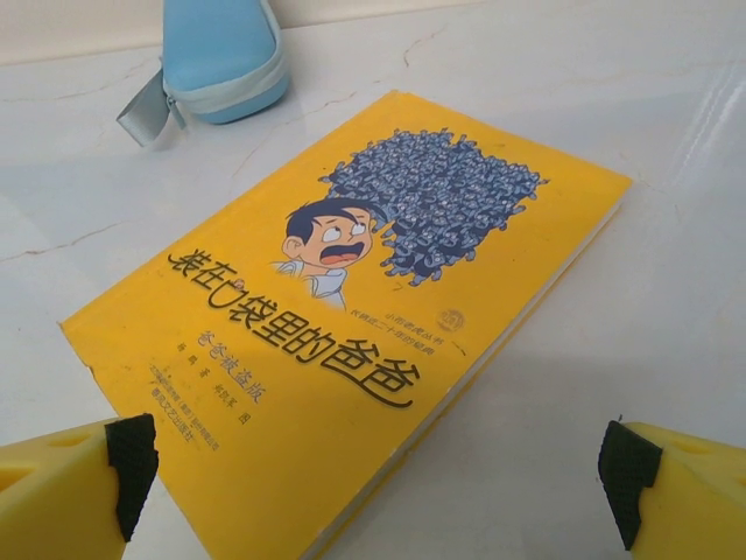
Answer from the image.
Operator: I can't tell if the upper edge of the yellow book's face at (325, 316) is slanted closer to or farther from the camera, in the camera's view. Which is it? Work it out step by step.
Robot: Normal (right, down, forward): (-0.13, -0.63, -0.77)
Result: farther
